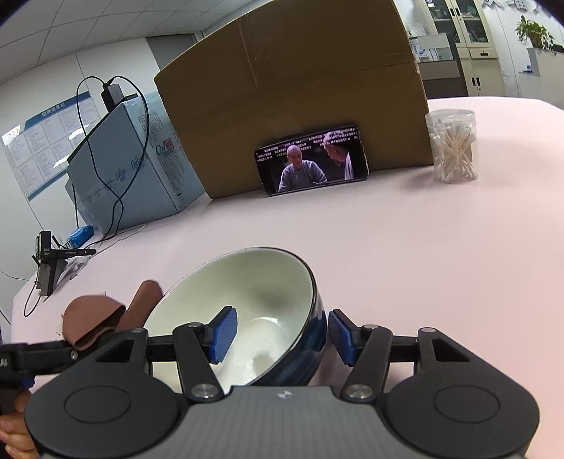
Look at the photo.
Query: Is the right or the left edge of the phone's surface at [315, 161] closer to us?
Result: The right edge
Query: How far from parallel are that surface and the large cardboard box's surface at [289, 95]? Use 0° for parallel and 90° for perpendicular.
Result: 12 degrees
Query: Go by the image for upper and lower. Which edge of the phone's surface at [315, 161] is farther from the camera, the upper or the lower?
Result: The lower edge
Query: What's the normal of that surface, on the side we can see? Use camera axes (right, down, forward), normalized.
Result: x=-0.41, y=0.38, z=-0.83
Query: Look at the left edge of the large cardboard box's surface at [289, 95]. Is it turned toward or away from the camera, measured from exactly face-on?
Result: Away from the camera
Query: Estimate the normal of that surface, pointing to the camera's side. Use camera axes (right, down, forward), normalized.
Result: x=-0.39, y=0.56, z=-0.73
